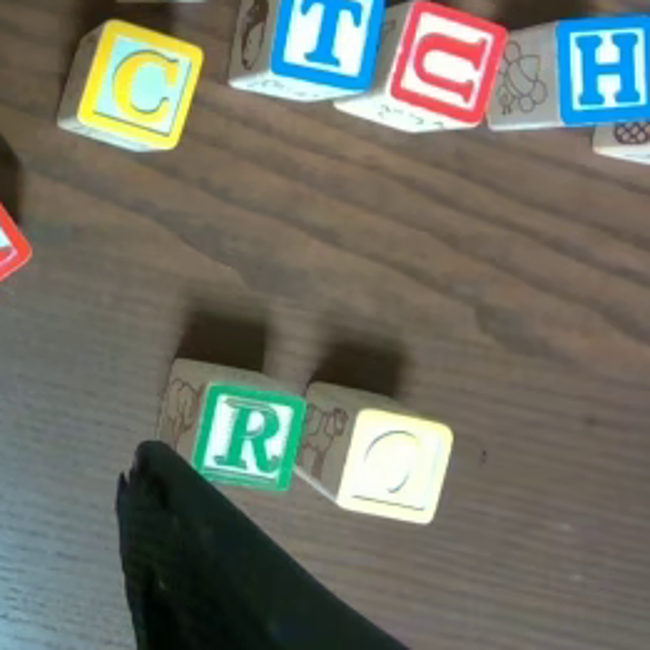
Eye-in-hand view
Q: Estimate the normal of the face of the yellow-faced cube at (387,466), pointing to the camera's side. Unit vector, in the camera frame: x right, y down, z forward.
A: x=0.48, y=0.18, z=-0.86
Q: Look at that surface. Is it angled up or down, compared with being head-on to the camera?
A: down
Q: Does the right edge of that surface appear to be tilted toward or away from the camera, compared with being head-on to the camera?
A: away from the camera
